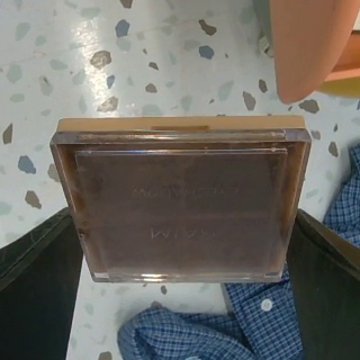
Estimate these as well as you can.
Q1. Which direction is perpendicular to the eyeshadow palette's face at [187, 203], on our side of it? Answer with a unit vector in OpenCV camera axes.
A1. [-0.03, 0.68, -0.73]

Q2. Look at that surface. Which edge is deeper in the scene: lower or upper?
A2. Lower

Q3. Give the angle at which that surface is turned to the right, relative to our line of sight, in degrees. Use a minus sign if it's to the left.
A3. -1

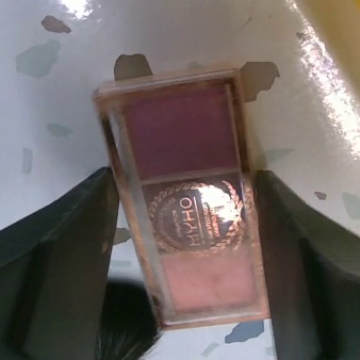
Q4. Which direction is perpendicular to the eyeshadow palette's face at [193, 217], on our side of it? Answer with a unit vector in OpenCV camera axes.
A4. [-0.09, 0.51, -0.86]

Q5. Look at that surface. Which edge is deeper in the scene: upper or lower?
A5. Lower

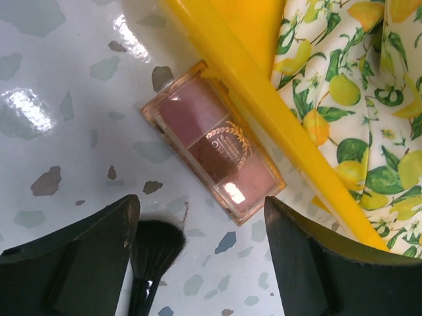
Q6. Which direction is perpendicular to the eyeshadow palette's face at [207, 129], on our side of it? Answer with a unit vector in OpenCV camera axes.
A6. [0.30, 0.27, -0.91]

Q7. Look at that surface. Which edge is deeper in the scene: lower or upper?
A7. Lower

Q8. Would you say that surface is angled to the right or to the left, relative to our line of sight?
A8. Right

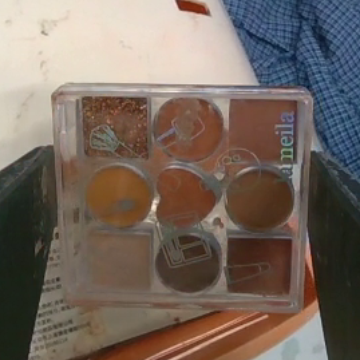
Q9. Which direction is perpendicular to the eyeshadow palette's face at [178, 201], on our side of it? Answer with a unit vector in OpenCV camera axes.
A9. [-0.07, 0.25, -0.97]

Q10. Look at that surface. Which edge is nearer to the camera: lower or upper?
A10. Upper

